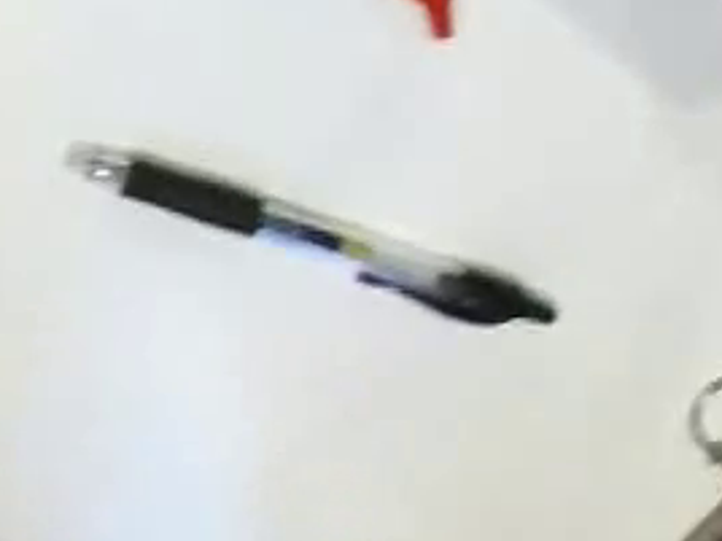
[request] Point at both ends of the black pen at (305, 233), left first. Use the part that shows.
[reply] (68, 151) and (554, 320)
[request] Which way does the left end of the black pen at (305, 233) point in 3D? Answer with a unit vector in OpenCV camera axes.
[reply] (-0.88, -0.30, -0.37)
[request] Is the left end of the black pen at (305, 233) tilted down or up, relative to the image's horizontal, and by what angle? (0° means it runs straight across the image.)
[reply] Up by 19°
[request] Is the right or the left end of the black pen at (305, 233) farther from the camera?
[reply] The right end
